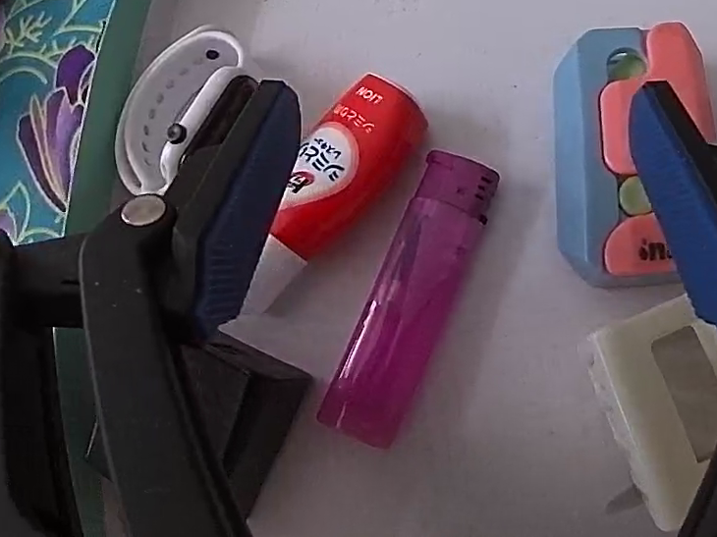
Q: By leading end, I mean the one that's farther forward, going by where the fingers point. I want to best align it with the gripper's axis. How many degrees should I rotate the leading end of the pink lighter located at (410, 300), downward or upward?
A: Turn it downward by 38°
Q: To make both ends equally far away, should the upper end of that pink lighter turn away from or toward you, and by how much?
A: 0°
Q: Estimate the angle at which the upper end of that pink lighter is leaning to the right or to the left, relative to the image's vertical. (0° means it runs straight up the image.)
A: To the right by 22°
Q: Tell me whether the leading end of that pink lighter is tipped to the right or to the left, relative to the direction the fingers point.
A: To the right
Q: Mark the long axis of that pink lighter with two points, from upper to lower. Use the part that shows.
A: (466, 158) and (351, 438)
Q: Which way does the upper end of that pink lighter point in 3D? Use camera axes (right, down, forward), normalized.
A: x=0.39, y=-0.92, z=0.03
